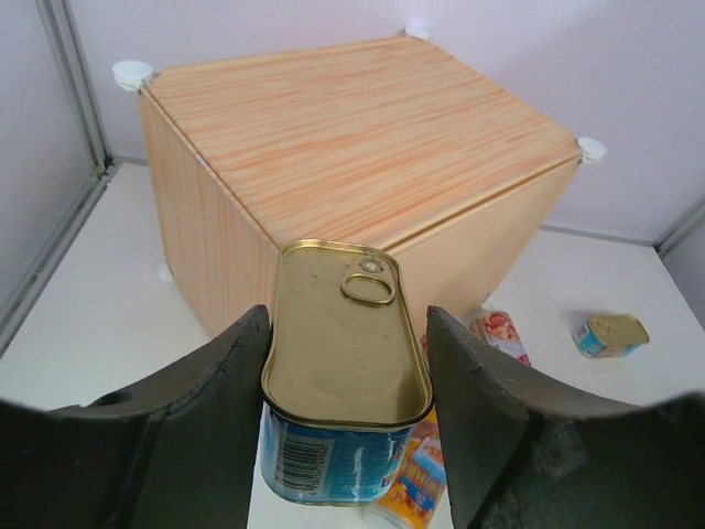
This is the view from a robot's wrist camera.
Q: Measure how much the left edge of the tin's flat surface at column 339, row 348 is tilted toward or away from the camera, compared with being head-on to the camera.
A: 10° toward.
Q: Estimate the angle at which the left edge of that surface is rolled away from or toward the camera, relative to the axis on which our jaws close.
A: 10° toward.
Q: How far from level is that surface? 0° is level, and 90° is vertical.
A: 12°.
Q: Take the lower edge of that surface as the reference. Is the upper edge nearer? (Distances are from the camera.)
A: No.
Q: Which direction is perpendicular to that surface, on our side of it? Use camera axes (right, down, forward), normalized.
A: (0.15, -0.79, -0.59)
